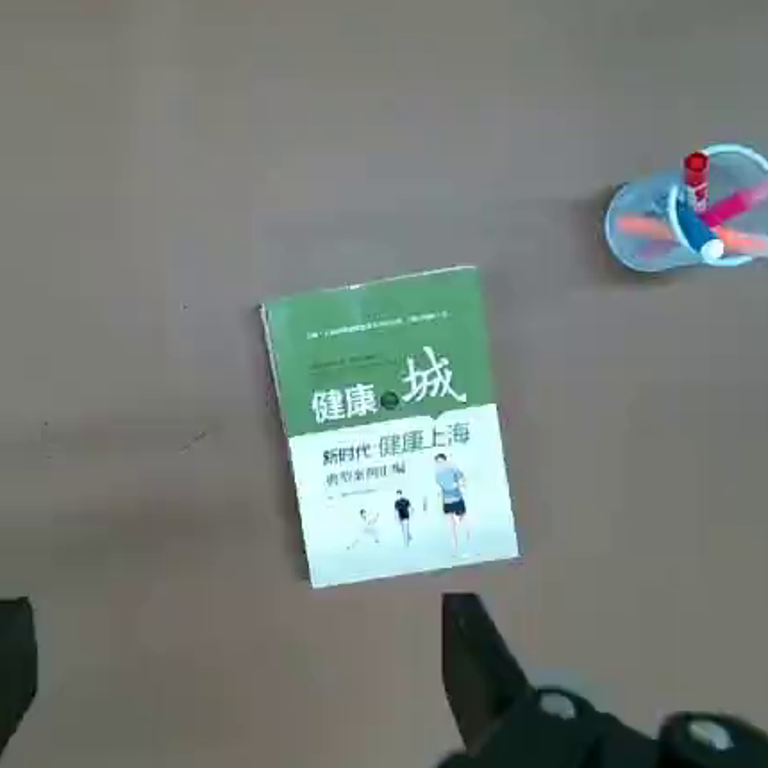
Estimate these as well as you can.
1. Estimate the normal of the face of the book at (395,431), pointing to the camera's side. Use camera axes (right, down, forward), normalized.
(0.17, 0.09, -0.98)
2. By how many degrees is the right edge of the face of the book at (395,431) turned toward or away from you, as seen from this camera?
Away by 11°.
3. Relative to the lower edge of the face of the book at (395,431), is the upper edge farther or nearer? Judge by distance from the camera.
Nearer.
